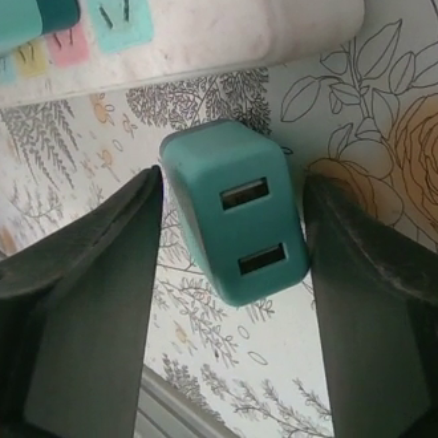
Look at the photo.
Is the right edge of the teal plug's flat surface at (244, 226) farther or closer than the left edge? Farther
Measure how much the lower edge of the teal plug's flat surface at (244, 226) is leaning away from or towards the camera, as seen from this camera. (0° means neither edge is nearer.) 20° away
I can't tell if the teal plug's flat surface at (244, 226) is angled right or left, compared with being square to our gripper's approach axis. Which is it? Right
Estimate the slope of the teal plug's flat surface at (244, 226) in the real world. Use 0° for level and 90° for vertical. 60°
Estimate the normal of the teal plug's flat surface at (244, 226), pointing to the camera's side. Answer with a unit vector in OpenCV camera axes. x=0.14, y=0.32, z=-0.94
